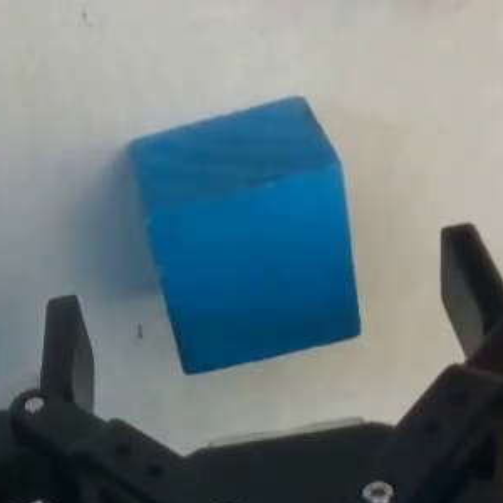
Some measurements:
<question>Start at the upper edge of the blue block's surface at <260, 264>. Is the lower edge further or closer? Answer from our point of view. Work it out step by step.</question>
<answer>Normal (right, down, forward): [0.14, 0.45, -0.88]
Result: Further</answer>
